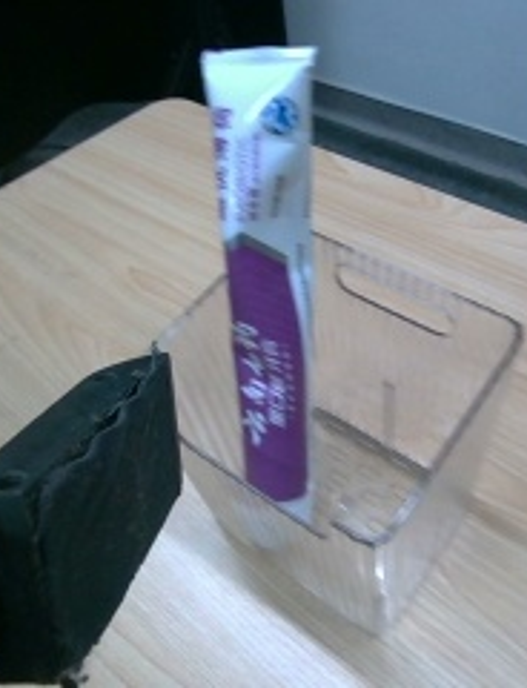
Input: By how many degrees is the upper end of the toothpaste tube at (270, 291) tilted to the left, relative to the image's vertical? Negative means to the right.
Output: 2
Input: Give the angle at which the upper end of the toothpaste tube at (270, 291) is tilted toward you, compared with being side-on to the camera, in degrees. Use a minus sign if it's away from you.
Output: 17
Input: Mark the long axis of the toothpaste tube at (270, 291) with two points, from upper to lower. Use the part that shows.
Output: (263, 48) and (278, 520)
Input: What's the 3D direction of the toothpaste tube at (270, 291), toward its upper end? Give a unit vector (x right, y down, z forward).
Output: [-0.03, -0.94, -0.34]
